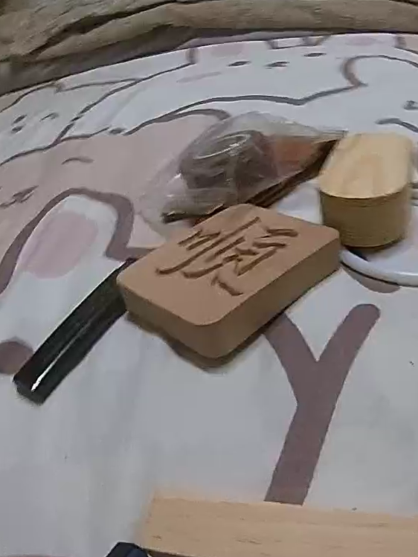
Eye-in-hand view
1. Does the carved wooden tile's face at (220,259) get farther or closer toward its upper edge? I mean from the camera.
farther
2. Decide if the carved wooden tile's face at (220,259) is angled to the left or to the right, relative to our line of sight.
left
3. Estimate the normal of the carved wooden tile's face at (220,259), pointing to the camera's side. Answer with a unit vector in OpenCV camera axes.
x=-0.21, y=-0.82, z=-0.53
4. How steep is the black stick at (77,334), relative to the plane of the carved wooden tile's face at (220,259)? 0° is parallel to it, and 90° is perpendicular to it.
4 degrees
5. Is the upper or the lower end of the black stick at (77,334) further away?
upper
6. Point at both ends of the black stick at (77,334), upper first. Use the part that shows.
(135,273) and (24,399)
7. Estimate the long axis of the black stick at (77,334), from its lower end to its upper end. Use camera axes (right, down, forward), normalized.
x=0.55, y=-0.60, z=0.59
